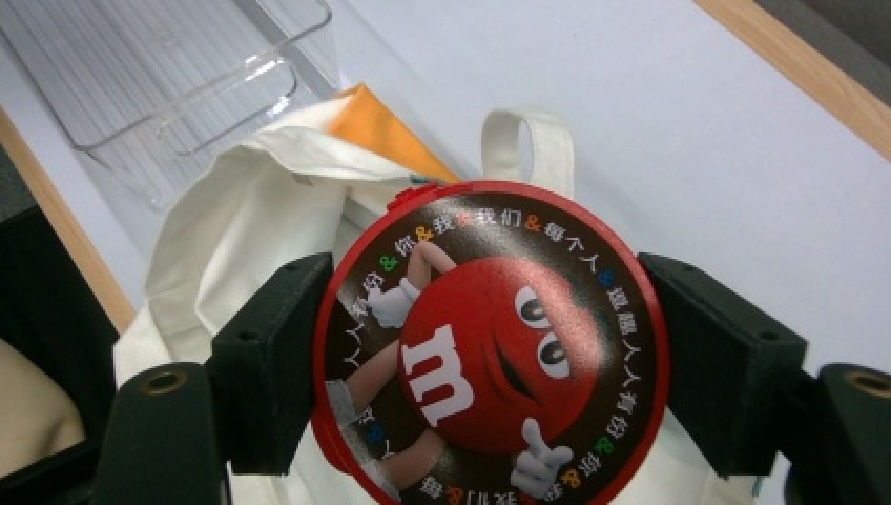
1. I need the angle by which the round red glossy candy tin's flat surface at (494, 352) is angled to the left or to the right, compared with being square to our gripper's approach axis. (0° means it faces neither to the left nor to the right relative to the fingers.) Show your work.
Normal (right, down, forward): x=-0.03, y=-0.09, z=-1.00
Fingers: x=-0.01, y=-0.31, z=0.95
Result: 2 degrees left
